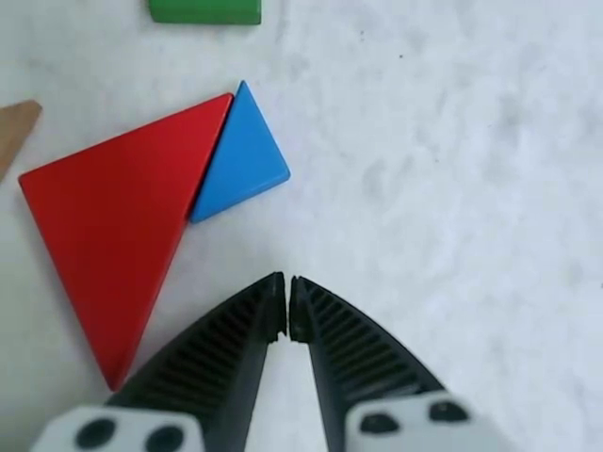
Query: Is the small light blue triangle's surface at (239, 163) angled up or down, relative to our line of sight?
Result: up
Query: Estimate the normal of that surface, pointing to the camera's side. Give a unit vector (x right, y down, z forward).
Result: [0.10, -0.11, -0.99]
